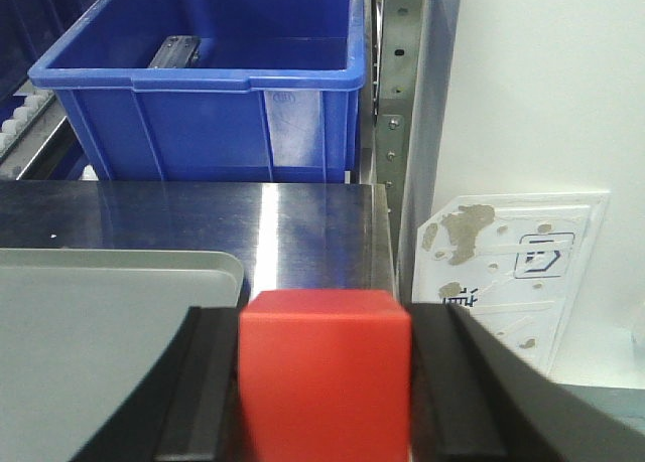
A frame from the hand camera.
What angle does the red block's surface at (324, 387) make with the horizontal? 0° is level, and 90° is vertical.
63 degrees
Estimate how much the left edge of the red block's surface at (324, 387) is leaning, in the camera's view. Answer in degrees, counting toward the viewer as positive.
3
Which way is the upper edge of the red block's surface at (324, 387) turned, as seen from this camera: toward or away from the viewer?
Toward
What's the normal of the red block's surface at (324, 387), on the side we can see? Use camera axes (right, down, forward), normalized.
[0.05, 0.19, -0.98]
